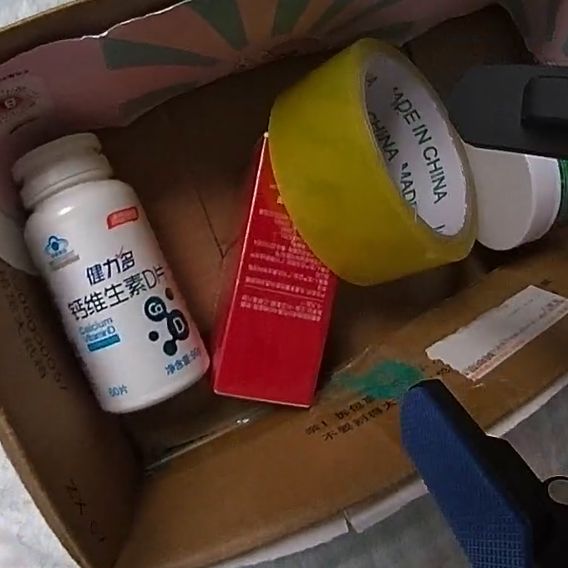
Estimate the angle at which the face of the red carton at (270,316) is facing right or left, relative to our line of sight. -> 15° right
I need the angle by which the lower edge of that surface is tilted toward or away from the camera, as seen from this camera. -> 5° away
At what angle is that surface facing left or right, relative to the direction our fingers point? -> 5° right
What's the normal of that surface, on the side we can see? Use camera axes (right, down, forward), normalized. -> (0.29, 0.02, -0.96)
